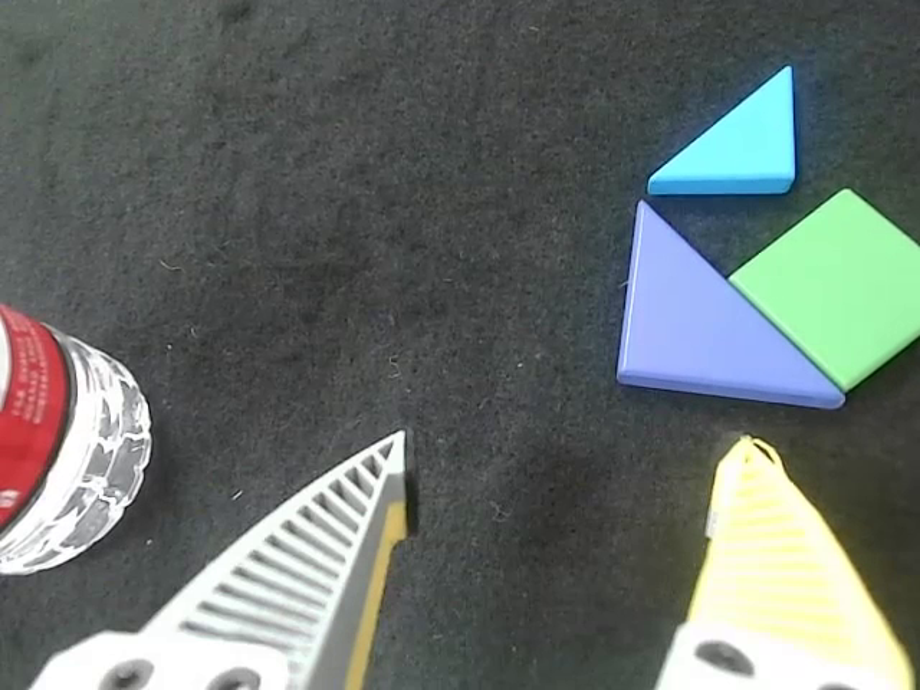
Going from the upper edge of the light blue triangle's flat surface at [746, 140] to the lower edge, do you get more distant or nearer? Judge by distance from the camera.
nearer
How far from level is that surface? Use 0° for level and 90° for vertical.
2°
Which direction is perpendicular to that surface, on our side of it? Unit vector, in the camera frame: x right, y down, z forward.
x=-0.22, y=-0.32, z=-0.92
